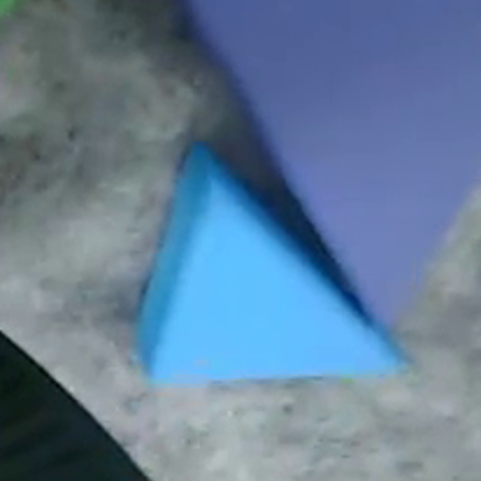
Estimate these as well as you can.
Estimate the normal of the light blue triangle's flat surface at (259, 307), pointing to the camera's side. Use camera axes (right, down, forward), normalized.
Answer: x=0.34, y=0.69, z=-0.64
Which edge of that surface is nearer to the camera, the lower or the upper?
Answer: upper
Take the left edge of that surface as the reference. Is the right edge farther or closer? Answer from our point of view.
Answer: farther
